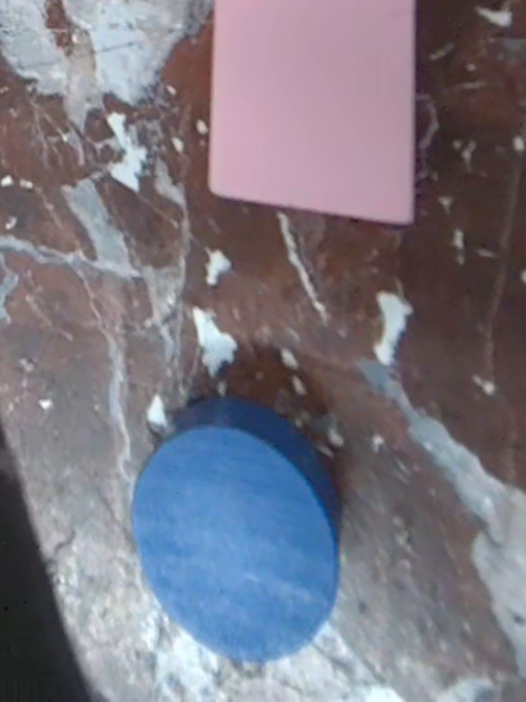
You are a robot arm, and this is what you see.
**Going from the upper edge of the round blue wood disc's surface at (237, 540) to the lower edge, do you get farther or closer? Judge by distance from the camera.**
Farther.

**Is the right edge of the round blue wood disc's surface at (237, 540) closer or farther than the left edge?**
Closer.

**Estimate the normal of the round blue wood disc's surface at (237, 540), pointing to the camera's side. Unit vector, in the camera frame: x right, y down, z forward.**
x=-0.10, y=0.22, z=-0.97

